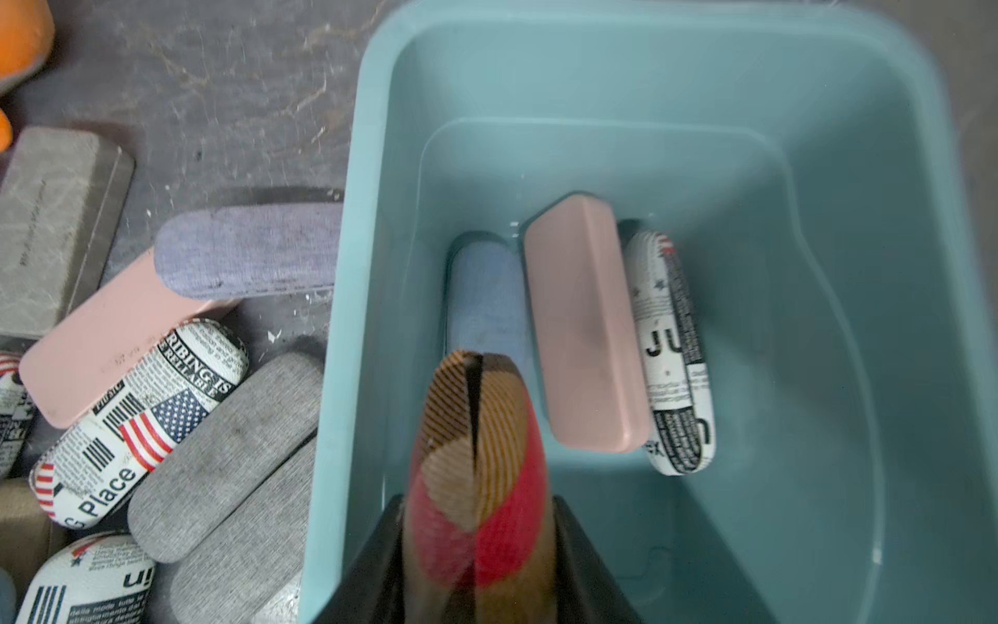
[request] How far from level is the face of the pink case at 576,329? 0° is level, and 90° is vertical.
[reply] 51 deg
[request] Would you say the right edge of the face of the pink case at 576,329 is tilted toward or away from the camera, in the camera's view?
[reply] toward
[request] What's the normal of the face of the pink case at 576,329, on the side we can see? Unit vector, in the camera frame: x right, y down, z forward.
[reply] x=-0.74, y=0.02, z=-0.68
